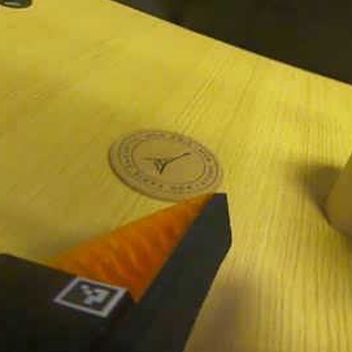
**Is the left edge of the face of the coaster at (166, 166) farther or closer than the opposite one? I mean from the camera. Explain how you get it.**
Normal (right, down, forward): x=0.19, y=-0.69, z=-0.70
Result: closer

